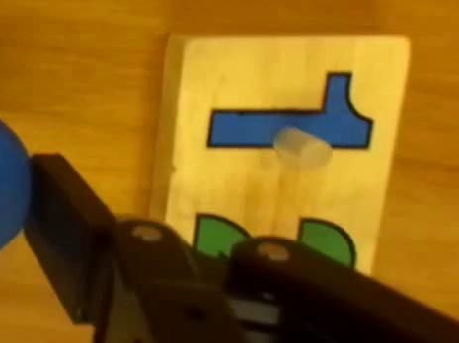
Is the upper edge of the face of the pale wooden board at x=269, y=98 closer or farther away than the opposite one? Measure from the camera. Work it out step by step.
Normal (right, down, forward): x=0.31, y=0.27, z=-0.91
Result: closer

